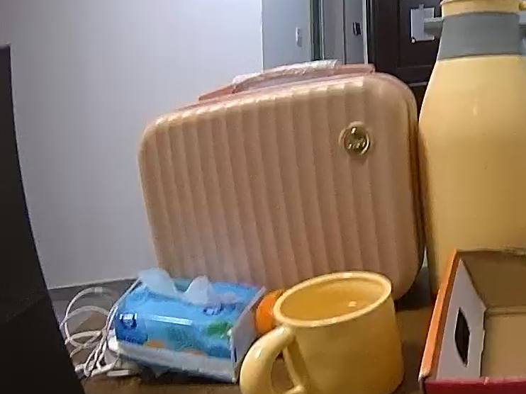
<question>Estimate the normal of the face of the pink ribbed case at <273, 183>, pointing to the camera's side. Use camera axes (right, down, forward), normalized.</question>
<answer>[-0.35, 0.21, -0.91]</answer>
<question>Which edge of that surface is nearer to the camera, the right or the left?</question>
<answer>The right edge.</answer>
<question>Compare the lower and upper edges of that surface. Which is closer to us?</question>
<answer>The upper edge.</answer>
